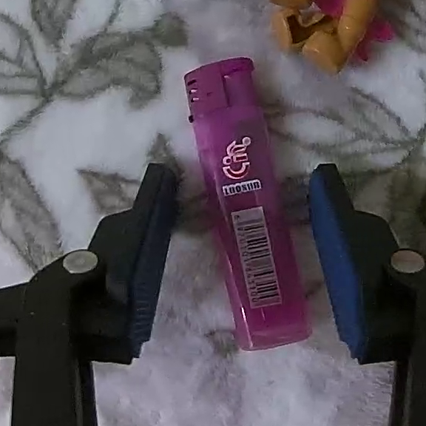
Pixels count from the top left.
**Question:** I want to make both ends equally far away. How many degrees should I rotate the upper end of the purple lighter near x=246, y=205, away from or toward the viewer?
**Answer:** turn it 1 degree away from the viewer

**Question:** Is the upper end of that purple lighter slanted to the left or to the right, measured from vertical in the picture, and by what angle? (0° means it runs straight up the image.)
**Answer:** 11 degrees to the left

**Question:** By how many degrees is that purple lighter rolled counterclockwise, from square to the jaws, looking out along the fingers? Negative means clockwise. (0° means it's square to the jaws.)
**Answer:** 13

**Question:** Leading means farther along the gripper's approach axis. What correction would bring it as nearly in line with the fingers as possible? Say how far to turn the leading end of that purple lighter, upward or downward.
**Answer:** turn it 57 degrees downward

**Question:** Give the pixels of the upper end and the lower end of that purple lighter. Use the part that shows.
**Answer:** x=218, y=60 and x=275, y=348

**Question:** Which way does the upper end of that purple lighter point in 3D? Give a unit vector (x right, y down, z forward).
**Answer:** x=-0.18, y=-0.98, z=-0.02

